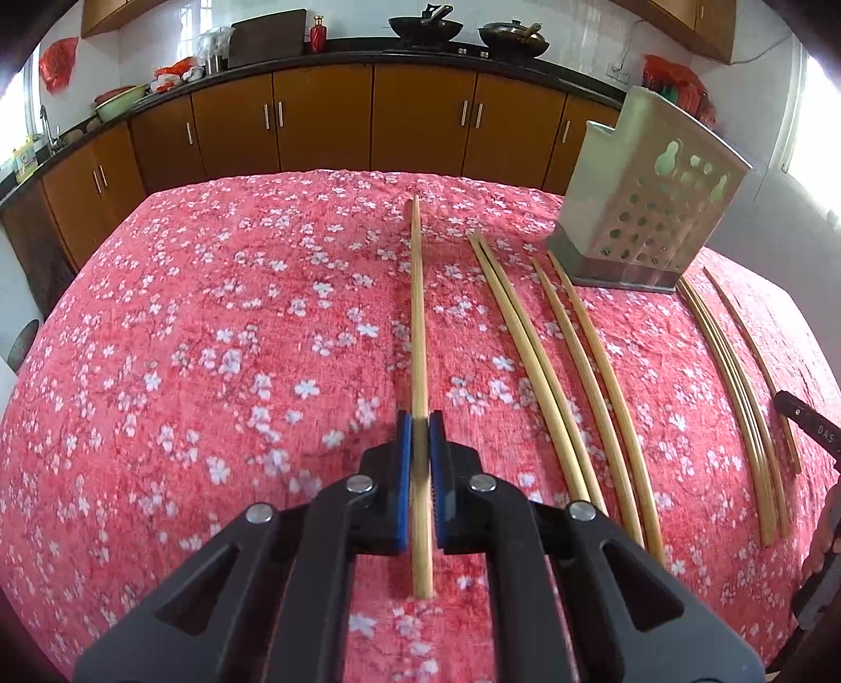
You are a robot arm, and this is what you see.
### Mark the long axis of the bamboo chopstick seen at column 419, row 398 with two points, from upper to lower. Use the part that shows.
column 415, row 195 and column 423, row 598

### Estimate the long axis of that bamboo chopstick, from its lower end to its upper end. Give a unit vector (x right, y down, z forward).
(-0.02, -0.78, 0.63)

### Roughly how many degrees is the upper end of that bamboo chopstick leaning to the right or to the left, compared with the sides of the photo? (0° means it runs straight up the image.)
1 degree left.

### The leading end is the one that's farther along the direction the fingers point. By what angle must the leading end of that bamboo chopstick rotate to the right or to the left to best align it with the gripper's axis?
Turn it 1 degree right.

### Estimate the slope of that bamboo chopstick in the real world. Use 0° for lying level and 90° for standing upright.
0 degrees.

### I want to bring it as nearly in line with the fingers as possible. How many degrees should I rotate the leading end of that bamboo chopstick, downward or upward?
Turn it 36 degrees down.

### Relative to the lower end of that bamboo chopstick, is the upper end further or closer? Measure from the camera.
Further.

